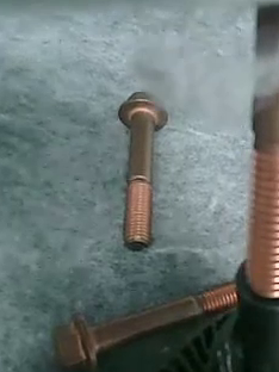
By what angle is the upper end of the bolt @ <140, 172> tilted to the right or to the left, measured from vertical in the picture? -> 3 deg right
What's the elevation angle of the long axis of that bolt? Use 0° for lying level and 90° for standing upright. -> 4 deg
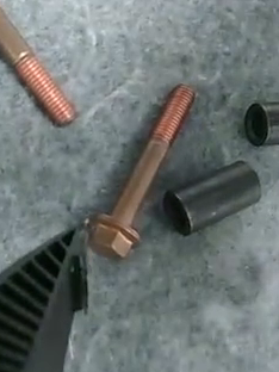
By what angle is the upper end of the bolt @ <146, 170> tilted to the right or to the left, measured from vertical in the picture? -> 27 deg right
